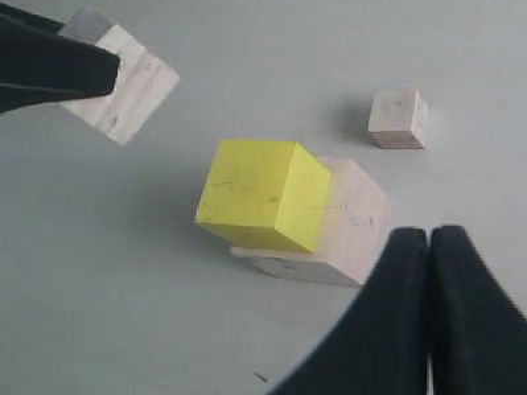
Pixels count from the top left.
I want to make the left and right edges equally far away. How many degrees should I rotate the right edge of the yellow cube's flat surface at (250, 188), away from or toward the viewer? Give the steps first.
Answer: Normal (right, down, forward): [-0.48, -0.35, -0.81]
Result: Turn it 32 deg away from the viewer.
